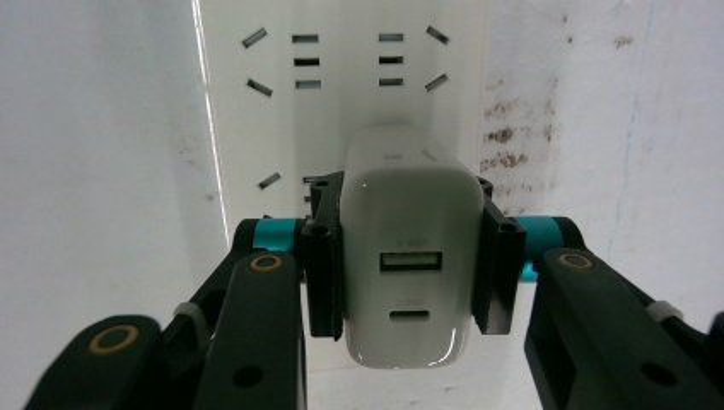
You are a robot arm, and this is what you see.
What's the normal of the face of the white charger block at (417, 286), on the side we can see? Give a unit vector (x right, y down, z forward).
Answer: (0.06, 0.31, -0.95)
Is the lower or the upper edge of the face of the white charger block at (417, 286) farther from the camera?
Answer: lower
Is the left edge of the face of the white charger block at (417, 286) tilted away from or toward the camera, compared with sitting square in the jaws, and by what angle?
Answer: 3° toward
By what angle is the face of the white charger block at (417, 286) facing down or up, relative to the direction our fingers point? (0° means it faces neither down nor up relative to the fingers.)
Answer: 0°
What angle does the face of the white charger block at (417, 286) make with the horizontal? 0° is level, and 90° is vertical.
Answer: 4°
